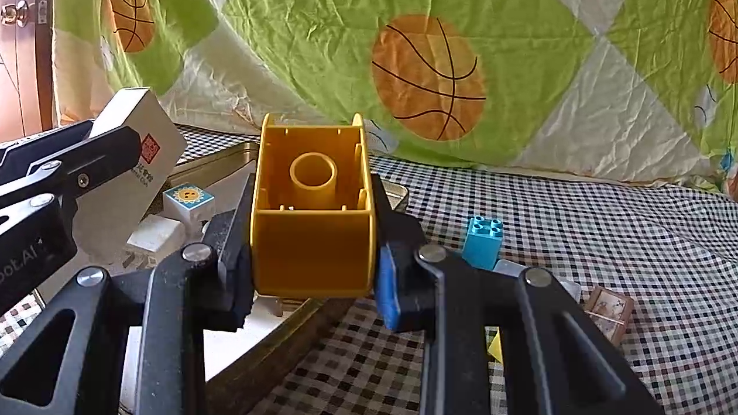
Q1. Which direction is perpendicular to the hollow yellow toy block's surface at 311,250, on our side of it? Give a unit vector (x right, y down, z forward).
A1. x=0.14, y=0.41, z=-0.90

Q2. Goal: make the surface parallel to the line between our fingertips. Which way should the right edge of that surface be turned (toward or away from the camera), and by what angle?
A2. turn it 1° away from the camera

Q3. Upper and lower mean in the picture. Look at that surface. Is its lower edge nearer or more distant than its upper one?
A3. more distant

